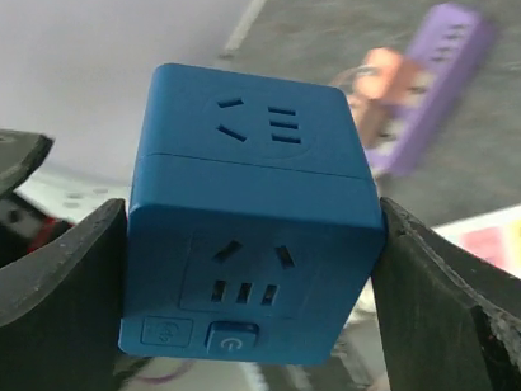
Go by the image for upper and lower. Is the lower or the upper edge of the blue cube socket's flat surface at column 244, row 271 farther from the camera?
the lower edge
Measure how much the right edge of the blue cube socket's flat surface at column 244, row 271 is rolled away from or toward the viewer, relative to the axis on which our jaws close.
4 degrees away from the viewer
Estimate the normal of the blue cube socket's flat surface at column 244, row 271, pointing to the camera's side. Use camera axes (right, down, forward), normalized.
(0.06, 0.63, -0.78)
